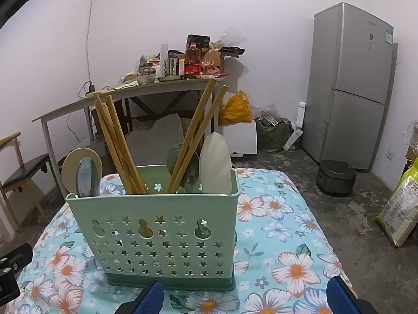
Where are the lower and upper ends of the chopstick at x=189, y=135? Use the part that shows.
x=169, y=193 and x=214, y=78
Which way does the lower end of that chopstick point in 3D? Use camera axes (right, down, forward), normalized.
x=-0.36, y=0.88, z=0.32
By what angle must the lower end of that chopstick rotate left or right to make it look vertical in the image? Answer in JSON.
{"turn": "right", "degrees": 22}
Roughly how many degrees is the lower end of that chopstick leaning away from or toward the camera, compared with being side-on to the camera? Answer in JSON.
{"direction": "away", "degrees": 16}
